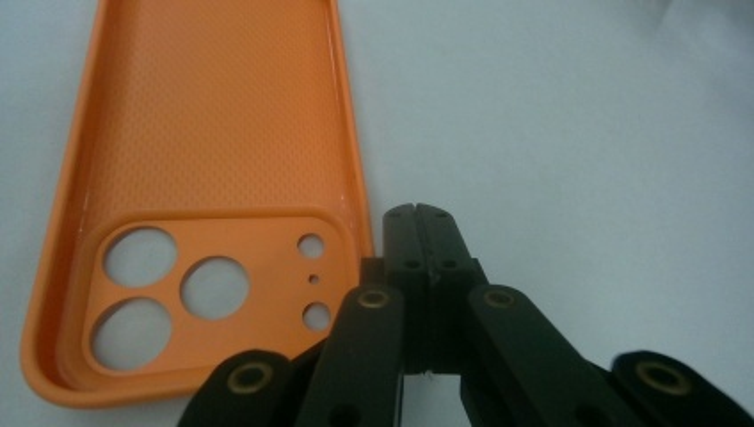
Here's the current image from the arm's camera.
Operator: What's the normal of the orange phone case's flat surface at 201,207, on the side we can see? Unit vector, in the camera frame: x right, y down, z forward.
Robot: [0.26, -0.39, -0.88]
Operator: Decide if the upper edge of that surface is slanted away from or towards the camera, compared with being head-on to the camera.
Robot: away from the camera
